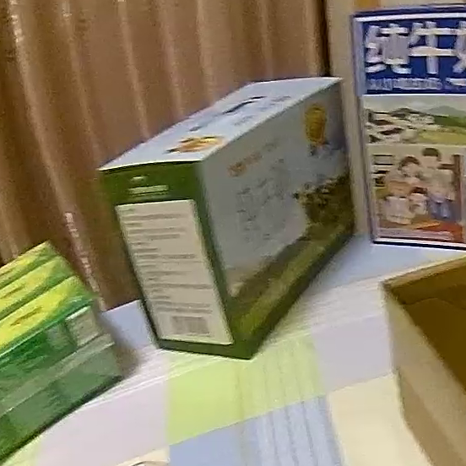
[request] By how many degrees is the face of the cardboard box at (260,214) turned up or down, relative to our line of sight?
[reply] 2° down
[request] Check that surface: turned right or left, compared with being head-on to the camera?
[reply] right
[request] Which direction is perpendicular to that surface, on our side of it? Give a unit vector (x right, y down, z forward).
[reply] [0.81, 0.02, -0.59]
